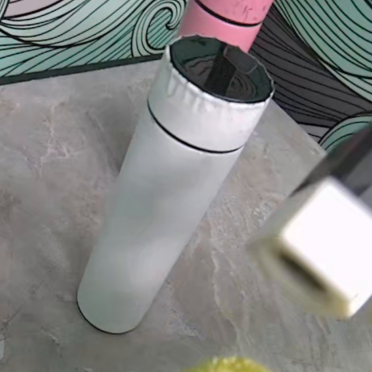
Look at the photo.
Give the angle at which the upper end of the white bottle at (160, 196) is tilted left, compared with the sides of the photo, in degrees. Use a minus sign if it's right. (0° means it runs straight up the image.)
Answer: -25
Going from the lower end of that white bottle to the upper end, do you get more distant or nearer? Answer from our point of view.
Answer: Nearer
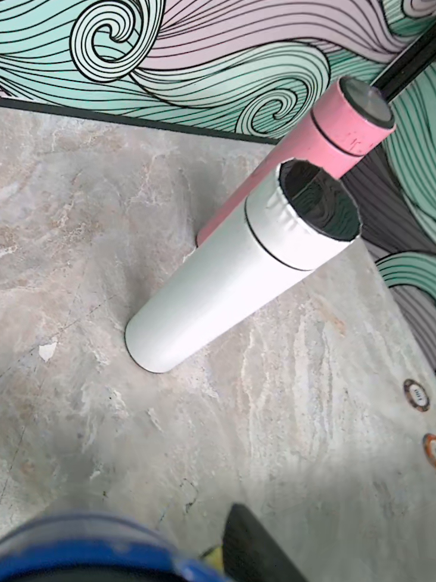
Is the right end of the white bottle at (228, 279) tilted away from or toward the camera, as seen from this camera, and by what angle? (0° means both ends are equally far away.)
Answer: 45° toward the camera
